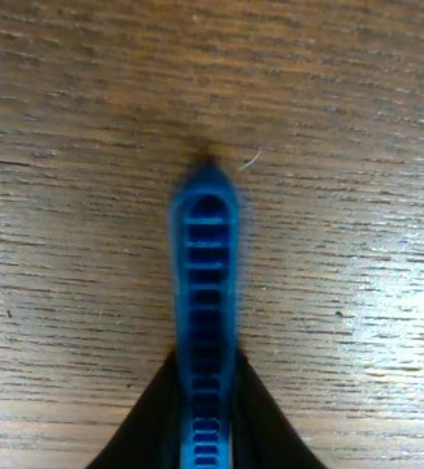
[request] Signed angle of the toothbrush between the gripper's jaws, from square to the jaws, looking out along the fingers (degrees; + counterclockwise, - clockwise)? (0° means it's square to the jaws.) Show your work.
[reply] Ends: upper 203,164; lower 206,468
Axis, lower to upper (right, down, forward): (0.00, -0.93, -0.38)
Fingers: (0.00, -0.44, 0.90)
Result: 1
